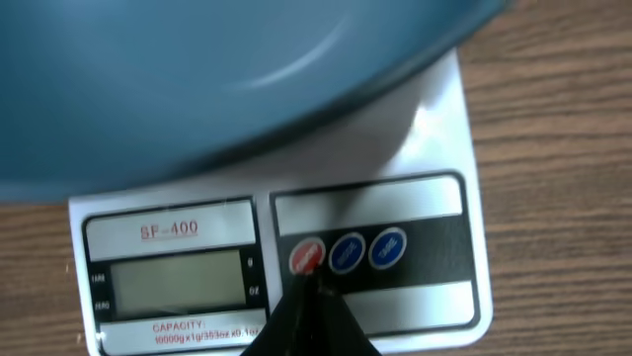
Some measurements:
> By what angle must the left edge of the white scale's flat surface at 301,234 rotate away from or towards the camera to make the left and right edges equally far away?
Turn it 7° towards the camera
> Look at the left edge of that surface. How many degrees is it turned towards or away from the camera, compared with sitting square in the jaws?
5° away
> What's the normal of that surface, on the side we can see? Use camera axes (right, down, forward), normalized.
(-0.08, -0.01, -1.00)
